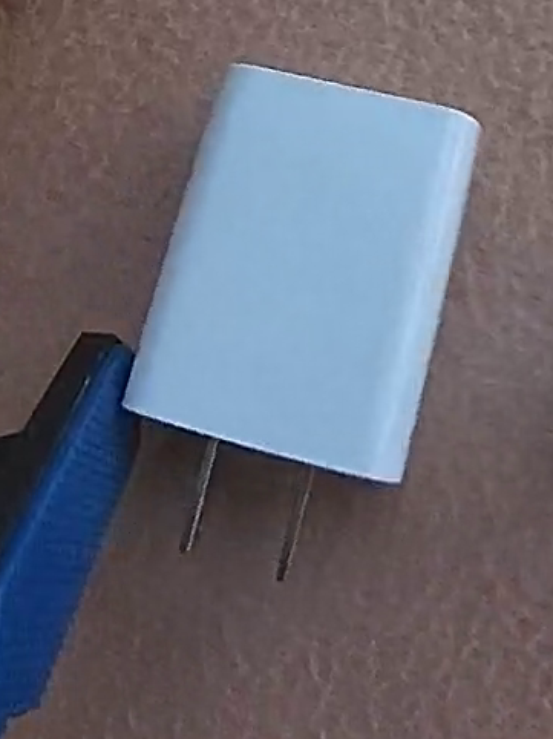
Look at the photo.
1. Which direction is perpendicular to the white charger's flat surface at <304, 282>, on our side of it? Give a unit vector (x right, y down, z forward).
x=-0.15, y=-0.08, z=-0.99
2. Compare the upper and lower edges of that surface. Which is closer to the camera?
lower
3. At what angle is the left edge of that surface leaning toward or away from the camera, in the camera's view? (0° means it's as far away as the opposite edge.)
7 degrees away
